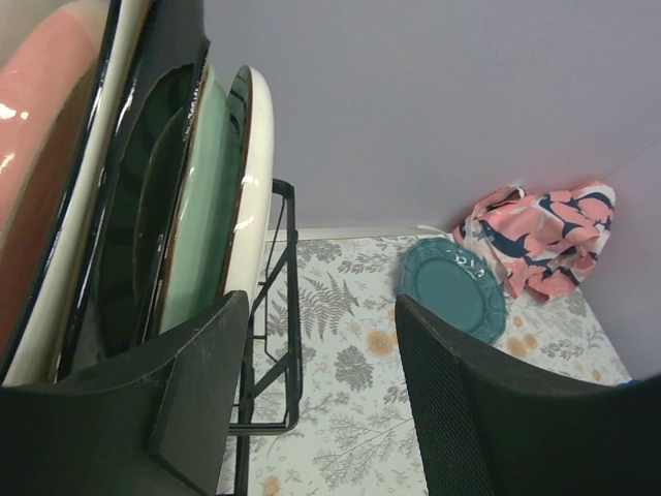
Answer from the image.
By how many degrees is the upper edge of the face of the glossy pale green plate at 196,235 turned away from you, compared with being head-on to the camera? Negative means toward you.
10
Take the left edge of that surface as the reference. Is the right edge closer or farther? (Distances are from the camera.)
Farther
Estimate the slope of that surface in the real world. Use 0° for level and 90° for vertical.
39 deg
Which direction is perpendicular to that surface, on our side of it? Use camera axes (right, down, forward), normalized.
(0.84, -0.11, -0.53)
